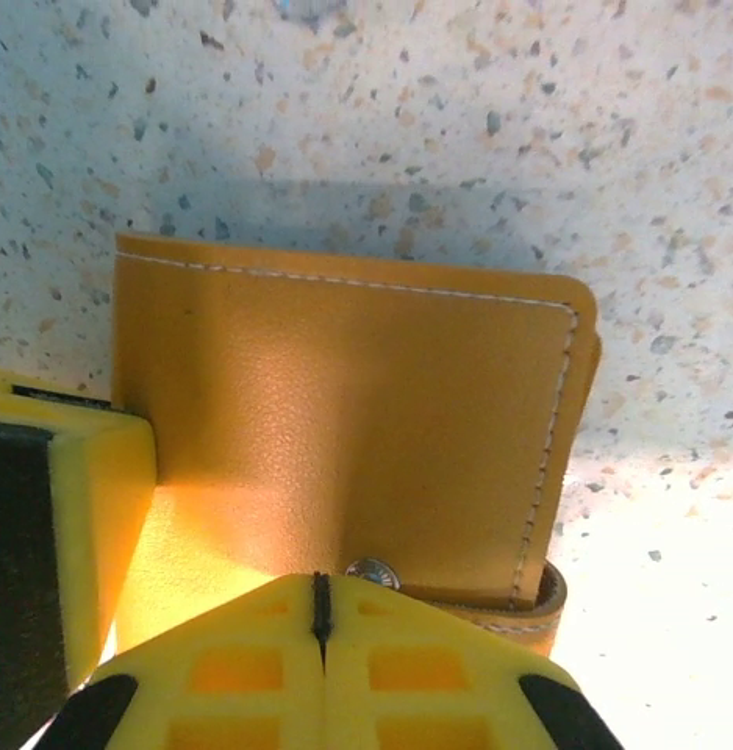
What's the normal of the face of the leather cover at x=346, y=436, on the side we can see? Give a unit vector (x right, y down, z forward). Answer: [-0.12, 0.27, -0.96]
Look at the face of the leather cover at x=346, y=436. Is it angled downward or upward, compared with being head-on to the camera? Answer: down
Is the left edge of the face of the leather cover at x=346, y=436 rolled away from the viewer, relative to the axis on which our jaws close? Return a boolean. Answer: true
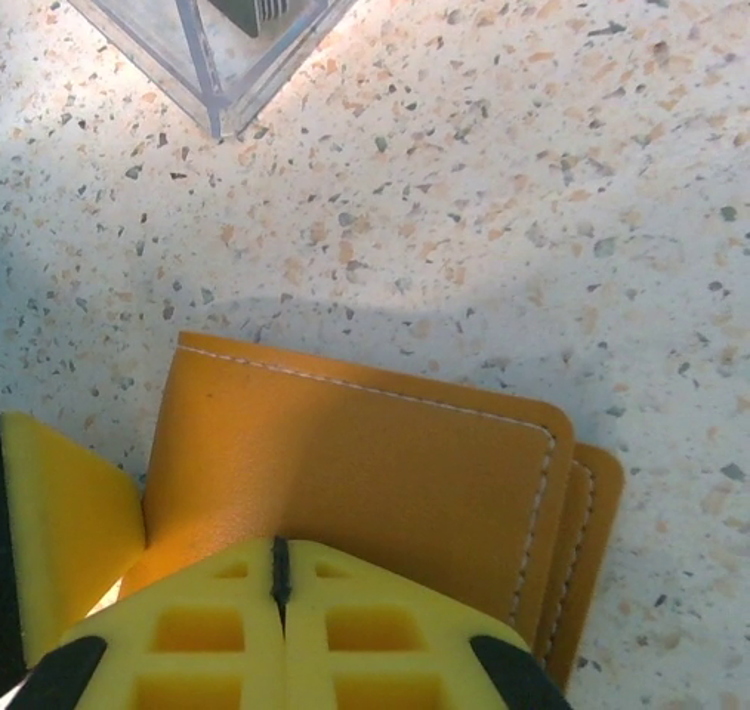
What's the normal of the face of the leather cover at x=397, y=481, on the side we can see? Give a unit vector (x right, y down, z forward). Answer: [-0.16, 0.04, -0.99]
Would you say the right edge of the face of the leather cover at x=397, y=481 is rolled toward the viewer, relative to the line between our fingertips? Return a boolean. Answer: true
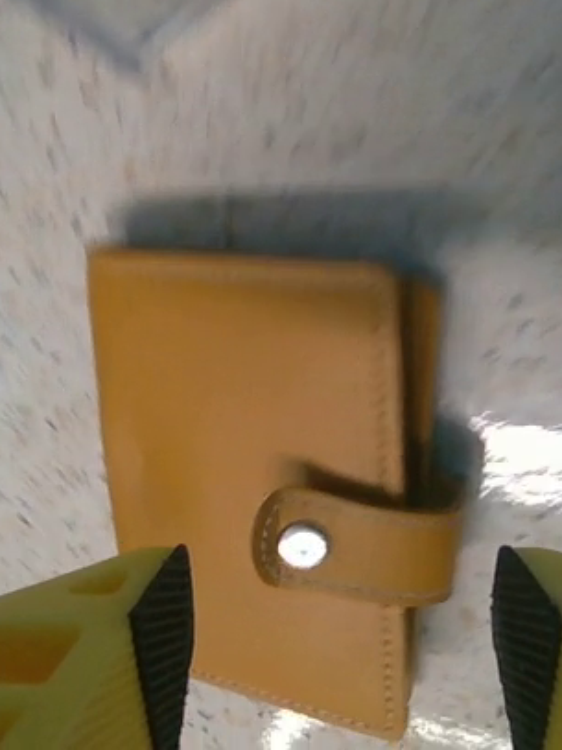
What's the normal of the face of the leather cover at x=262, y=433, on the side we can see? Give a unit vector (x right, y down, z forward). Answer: [-0.48, 0.32, -0.82]
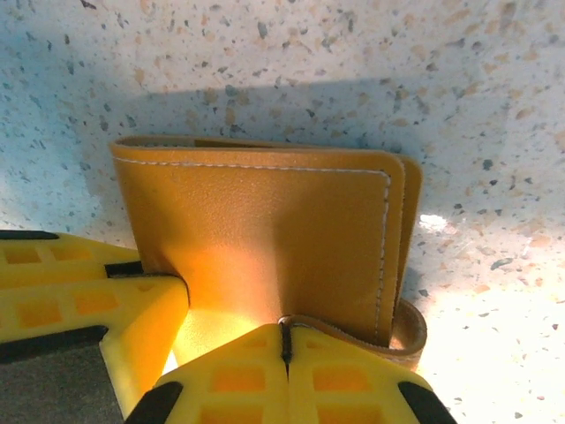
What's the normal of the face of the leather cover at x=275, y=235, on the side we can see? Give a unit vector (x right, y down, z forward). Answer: [-0.30, 0.47, -0.83]
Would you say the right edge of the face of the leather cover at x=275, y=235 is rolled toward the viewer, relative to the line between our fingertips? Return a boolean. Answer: true
